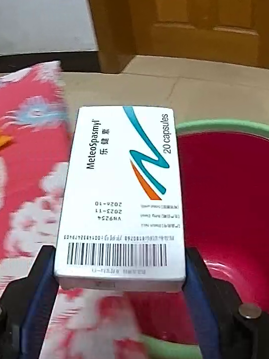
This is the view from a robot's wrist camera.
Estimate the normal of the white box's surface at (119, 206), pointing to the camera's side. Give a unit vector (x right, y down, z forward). (0.00, -0.56, -0.83)
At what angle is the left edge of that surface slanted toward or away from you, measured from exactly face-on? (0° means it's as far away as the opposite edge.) Away by 3°.
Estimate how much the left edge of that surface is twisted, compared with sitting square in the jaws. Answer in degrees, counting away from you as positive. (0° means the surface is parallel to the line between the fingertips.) 2
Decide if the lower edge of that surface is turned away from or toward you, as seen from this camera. Toward.
